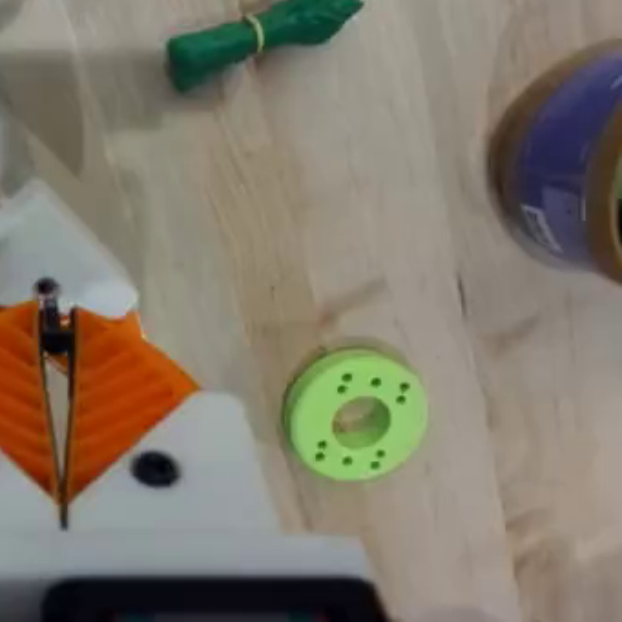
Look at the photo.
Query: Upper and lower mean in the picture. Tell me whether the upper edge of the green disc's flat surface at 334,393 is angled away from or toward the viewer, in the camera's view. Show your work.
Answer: Normal (right, down, forward): (0.37, 0.32, -0.87)
Result: toward
